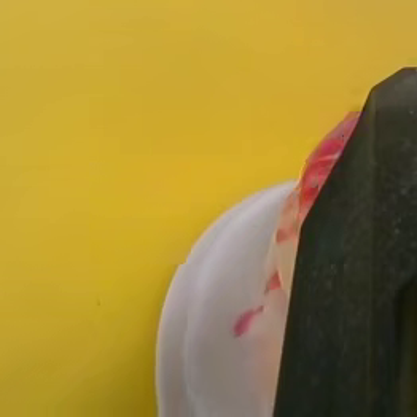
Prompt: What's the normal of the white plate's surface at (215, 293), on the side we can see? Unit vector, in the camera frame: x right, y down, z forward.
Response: (-0.14, -0.68, -0.72)

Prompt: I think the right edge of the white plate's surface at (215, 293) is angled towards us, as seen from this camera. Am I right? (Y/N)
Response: Y

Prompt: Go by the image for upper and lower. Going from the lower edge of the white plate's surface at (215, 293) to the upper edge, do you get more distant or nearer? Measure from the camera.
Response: more distant

